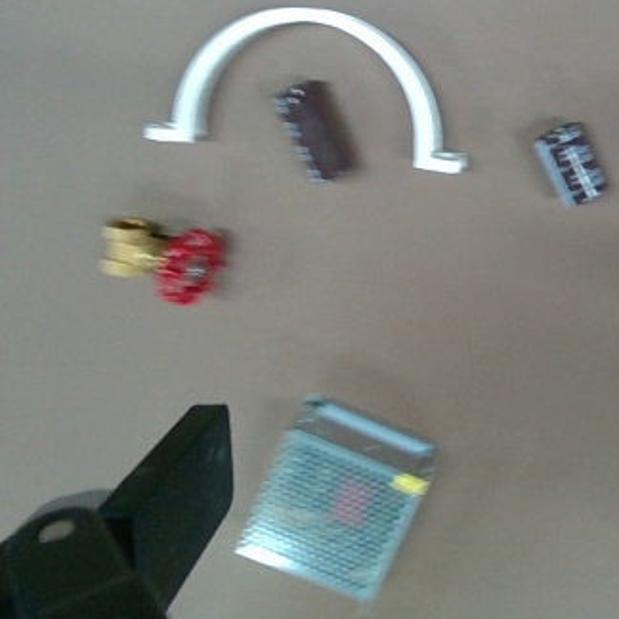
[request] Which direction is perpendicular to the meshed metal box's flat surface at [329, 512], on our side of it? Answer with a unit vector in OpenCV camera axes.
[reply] x=-0.26, y=0.42, z=-0.87
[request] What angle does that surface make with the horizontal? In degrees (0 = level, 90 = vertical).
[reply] 1°
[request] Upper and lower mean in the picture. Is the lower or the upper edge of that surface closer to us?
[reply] the upper edge
